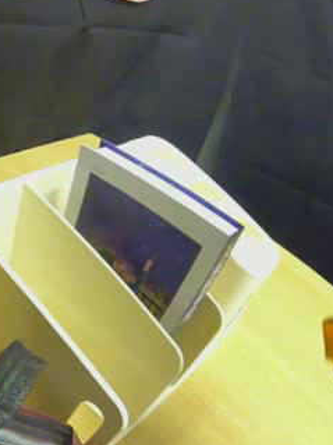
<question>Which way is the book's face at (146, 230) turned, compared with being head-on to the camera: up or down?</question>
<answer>down</answer>
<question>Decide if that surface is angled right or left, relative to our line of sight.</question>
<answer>left</answer>
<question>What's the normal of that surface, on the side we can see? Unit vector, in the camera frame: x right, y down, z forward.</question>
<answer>(-0.50, 0.27, -0.83)</answer>
